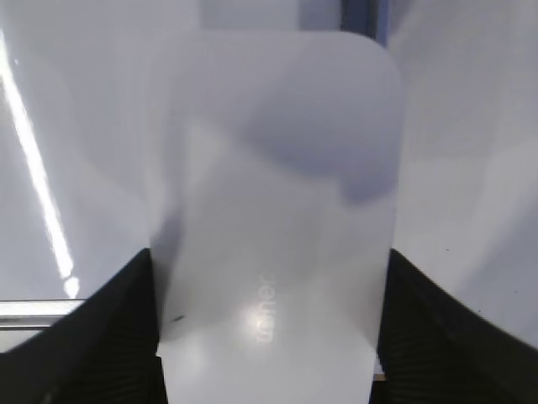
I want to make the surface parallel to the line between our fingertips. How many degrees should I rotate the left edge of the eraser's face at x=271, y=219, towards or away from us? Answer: turn it towards us by 2 degrees
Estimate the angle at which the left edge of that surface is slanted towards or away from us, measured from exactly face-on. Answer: 0 degrees
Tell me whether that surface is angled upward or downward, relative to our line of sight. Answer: downward
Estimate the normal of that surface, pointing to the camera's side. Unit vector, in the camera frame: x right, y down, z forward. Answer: x=-0.01, y=0.34, z=-0.94
